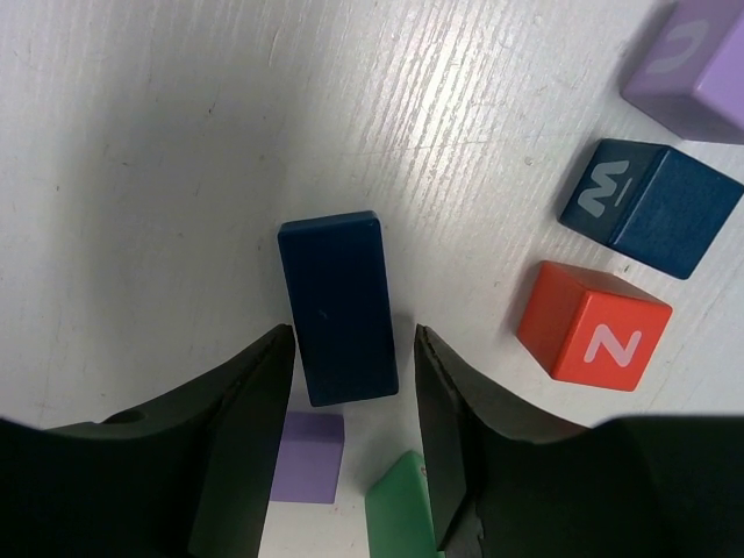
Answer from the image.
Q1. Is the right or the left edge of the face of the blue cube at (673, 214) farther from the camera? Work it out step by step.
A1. Normal (right, down, forward): [0.10, 0.32, -0.94]
Result: right

